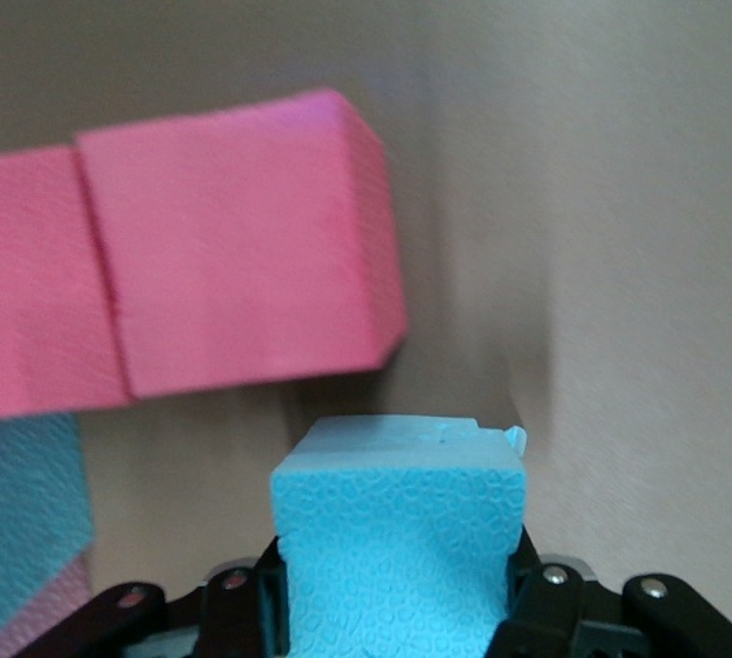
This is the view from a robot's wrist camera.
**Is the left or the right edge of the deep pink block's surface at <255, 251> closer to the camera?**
The right edge

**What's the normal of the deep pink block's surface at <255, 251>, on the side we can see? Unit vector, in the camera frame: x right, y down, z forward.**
(-0.17, 0.11, -0.98)

